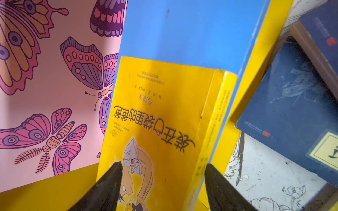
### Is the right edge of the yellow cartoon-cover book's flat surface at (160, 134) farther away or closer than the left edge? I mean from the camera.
Closer

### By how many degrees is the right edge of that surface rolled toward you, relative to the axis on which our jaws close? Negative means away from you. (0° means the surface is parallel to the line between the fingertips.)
39

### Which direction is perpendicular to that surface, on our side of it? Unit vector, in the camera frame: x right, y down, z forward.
[-0.60, -0.01, -0.80]

